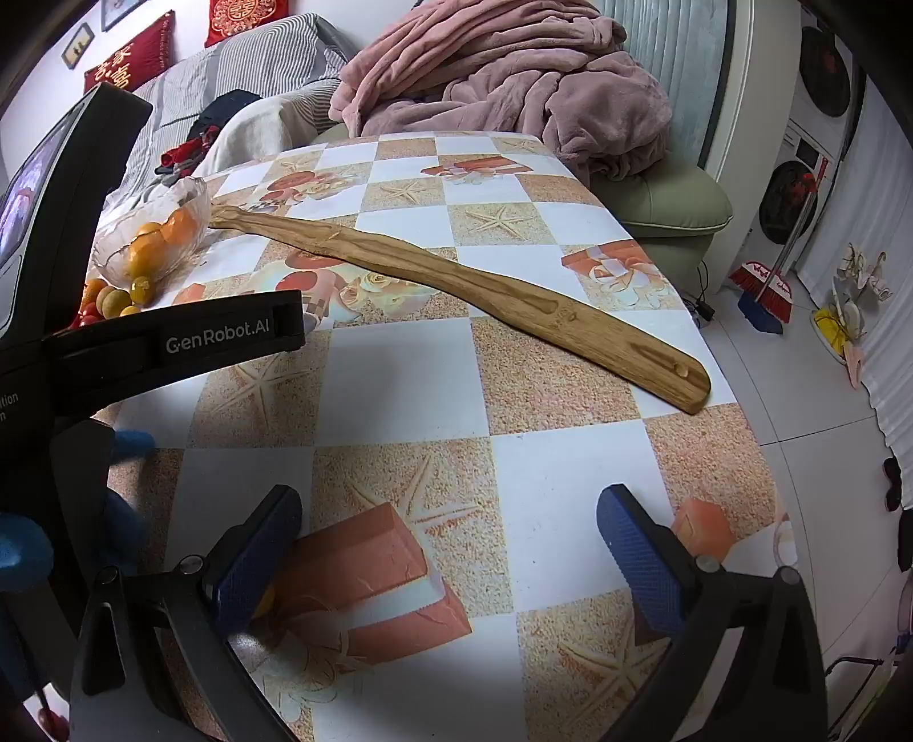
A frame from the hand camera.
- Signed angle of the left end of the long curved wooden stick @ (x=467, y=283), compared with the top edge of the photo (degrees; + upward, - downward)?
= 20
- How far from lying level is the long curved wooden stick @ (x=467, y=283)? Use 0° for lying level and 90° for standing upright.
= 0 degrees
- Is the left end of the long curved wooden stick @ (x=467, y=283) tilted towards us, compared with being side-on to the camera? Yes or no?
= No
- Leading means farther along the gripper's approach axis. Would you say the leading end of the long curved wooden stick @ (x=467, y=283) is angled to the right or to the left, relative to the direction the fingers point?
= Left
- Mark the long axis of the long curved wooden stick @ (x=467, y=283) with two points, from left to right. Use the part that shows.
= (x=211, y=212) and (x=708, y=395)
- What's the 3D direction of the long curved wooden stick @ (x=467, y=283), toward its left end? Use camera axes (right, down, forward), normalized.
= x=-0.85, y=-0.41, z=0.32
